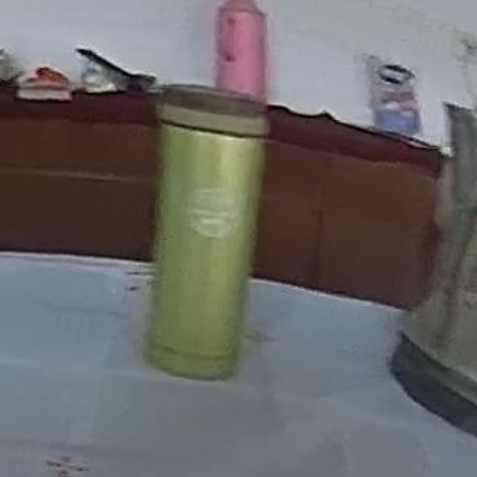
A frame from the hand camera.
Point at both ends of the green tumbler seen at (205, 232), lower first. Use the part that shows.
(183, 375) and (221, 90)

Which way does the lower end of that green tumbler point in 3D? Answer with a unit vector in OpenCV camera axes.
[-0.18, 0.95, 0.26]

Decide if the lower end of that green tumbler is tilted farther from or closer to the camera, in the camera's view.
farther from the camera

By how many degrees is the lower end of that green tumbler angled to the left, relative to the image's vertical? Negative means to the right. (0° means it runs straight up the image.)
8

